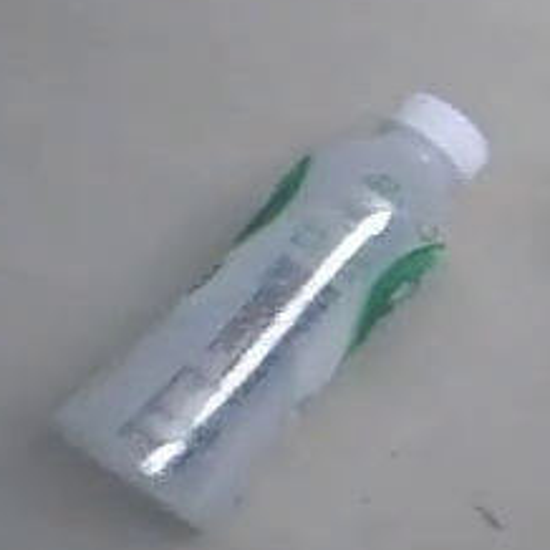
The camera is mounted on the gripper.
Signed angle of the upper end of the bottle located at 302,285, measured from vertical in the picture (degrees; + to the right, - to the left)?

40

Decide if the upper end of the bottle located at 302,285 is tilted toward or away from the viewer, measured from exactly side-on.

Away

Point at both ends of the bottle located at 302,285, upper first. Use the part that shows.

452,106 and 134,486

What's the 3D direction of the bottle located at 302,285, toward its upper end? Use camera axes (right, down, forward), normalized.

[0.61, -0.77, 0.19]

